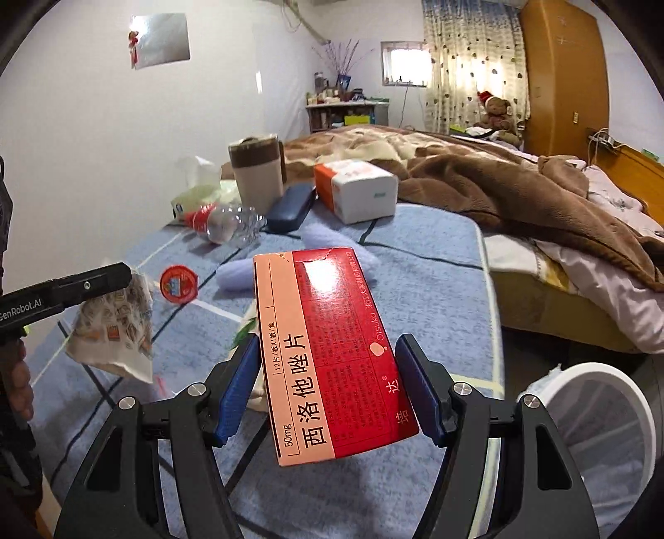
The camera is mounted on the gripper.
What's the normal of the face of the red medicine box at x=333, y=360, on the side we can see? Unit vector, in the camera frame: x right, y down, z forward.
x=0.10, y=-0.66, z=-0.74
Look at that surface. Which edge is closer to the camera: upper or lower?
The lower edge
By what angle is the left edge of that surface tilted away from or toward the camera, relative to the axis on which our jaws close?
Toward the camera by 5°
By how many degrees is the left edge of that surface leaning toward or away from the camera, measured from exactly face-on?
Toward the camera by 7°
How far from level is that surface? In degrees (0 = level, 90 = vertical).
14°
